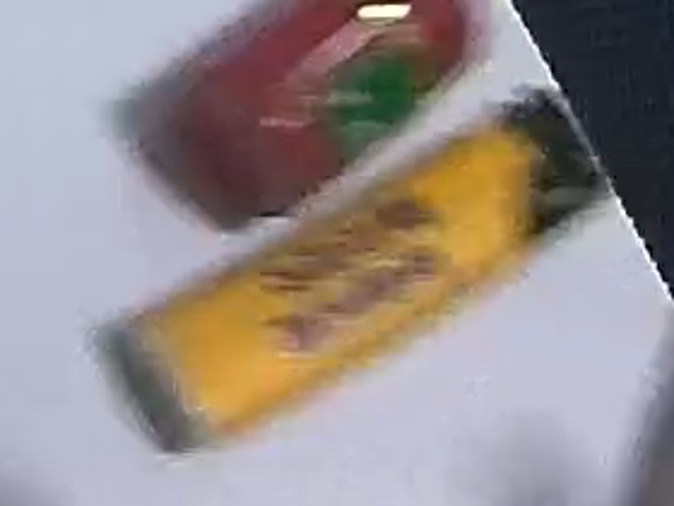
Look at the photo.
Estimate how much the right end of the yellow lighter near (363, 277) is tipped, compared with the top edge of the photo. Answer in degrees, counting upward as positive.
32

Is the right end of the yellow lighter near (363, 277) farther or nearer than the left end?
farther

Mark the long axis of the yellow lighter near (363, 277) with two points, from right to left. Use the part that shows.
(577, 131) and (138, 406)

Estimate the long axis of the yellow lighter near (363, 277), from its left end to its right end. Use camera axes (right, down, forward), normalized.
[0.77, -0.47, 0.43]

